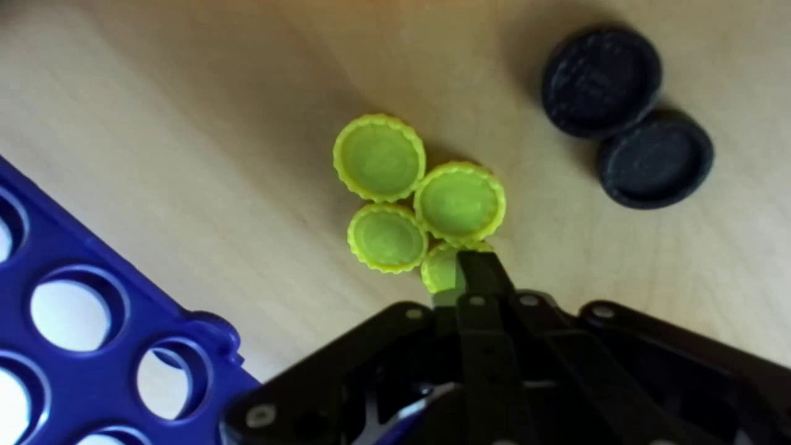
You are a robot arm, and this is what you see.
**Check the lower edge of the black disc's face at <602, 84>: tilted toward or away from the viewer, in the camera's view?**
away

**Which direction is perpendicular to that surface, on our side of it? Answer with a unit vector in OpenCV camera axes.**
[-0.19, 0.54, -0.82]

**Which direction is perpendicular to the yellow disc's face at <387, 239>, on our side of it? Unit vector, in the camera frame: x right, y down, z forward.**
[-0.19, 0.53, -0.83]

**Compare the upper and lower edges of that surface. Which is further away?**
lower

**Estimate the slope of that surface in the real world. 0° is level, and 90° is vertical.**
3°

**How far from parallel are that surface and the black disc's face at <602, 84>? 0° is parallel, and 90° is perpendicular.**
1°

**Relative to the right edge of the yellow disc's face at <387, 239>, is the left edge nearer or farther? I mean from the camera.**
farther

